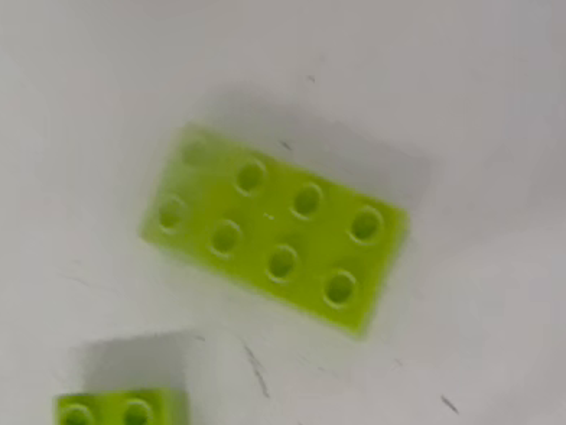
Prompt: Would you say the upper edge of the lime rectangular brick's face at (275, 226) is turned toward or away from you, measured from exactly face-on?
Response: away from me

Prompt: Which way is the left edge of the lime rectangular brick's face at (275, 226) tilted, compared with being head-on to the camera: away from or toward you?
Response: away from me

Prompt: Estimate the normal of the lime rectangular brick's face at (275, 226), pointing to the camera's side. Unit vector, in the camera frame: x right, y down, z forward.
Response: (-0.16, -0.23, -0.96)

